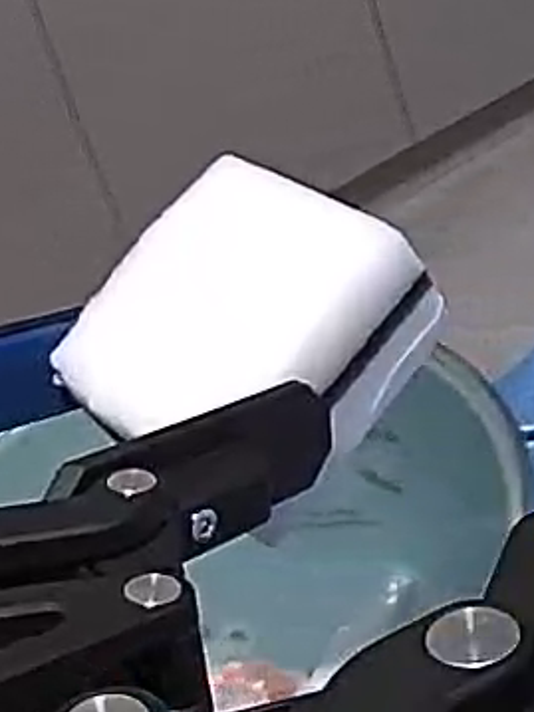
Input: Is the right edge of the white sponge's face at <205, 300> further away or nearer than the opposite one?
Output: nearer
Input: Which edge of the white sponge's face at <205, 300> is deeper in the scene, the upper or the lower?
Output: the upper edge
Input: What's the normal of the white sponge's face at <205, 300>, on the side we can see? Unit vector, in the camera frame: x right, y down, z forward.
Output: x=-0.46, y=-0.55, z=-0.69
